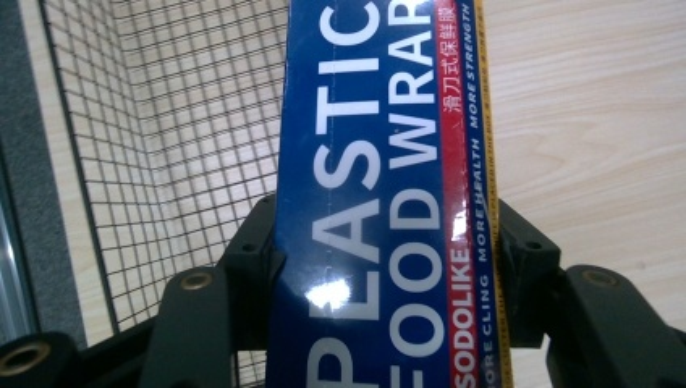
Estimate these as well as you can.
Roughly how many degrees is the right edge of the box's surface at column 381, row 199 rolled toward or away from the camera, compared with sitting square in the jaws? 6 degrees toward.
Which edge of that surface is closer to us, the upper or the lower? Lower.
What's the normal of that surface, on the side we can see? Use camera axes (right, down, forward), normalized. [-0.11, -0.24, -0.97]
